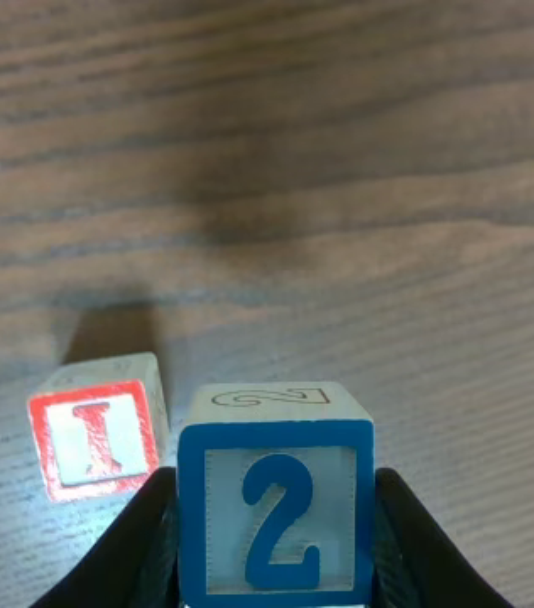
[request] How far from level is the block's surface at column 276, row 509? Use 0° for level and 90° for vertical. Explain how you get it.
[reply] Normal (right, down, forward): [0.07, 0.05, -1.00]
Up: [0.08, 0.15, -0.99]
Result: 6 deg
